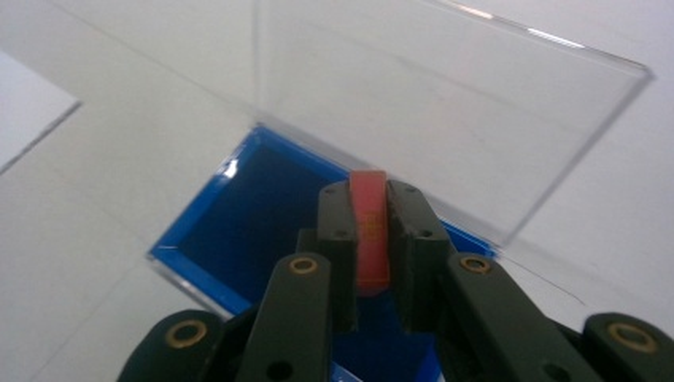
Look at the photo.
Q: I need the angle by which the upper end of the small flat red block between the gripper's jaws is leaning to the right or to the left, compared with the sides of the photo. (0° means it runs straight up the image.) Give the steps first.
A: Ends: upper (367,170); lower (378,295)
Result: 5° left.
